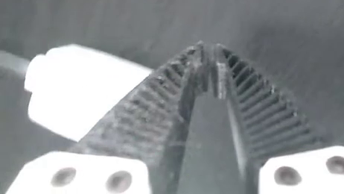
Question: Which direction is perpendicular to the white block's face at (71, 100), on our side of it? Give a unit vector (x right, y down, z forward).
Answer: [-0.23, 0.36, -0.90]

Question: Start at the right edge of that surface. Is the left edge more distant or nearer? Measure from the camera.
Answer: more distant

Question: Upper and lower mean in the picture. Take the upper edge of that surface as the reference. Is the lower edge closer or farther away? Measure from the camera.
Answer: farther away

